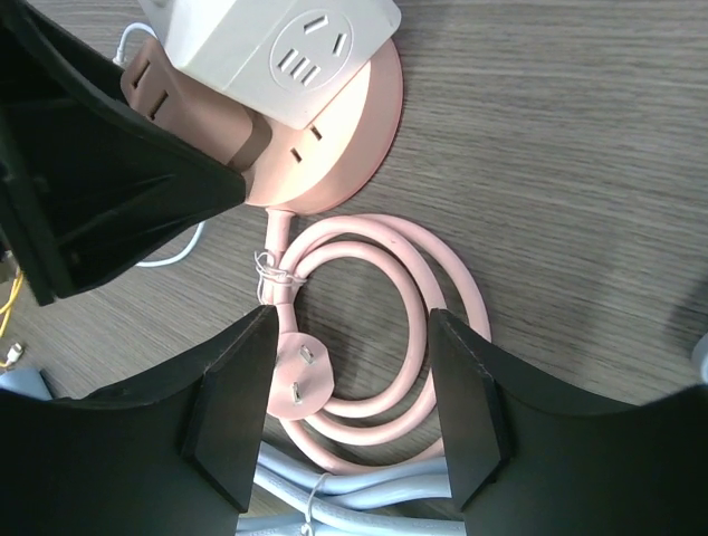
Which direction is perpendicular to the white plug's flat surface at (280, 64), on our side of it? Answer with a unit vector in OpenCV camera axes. x=0.49, y=0.82, z=-0.31
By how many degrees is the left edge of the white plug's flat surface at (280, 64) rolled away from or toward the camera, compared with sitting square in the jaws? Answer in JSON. {"direction": "toward", "degrees": 30}
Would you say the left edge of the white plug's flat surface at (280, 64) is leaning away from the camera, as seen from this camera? no
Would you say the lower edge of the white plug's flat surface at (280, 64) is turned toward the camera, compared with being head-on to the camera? no
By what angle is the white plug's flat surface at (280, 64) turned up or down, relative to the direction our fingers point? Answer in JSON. {"direction": "down", "degrees": 20}
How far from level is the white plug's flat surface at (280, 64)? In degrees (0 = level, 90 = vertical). 89°
